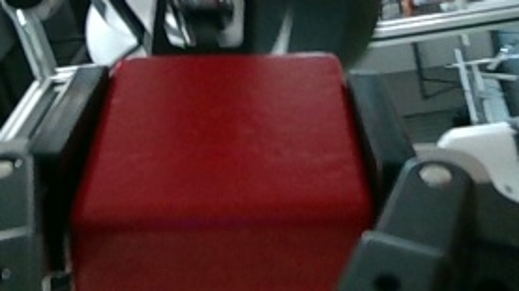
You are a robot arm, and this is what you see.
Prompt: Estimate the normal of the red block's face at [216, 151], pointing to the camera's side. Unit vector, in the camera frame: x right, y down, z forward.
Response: [-0.02, -0.75, -0.67]

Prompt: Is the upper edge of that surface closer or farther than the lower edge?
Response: Farther.

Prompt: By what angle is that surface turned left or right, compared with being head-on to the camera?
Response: Left by 4°.

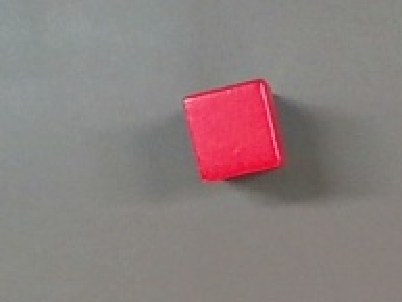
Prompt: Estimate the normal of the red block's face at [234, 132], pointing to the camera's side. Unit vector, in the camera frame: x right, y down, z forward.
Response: [-0.26, 0.17, -0.95]

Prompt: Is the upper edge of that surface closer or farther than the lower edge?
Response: Closer.

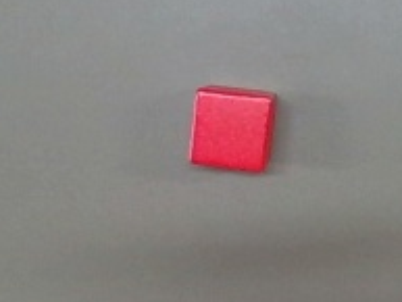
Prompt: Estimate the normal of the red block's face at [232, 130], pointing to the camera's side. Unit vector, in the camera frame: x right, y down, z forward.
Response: [-0.16, 0.12, -0.98]

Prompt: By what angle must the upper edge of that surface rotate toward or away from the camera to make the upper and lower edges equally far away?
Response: Turn it away from the camera by 6°.

